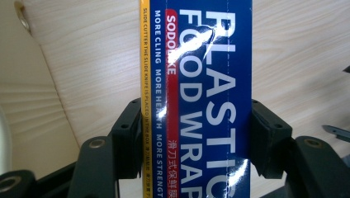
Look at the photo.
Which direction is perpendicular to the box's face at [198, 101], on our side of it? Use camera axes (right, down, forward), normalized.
[0.10, 0.04, -0.99]
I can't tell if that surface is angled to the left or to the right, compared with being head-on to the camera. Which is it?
right
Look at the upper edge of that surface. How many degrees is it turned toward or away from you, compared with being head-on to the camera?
3 degrees toward
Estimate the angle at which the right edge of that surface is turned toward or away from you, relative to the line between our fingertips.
6 degrees away
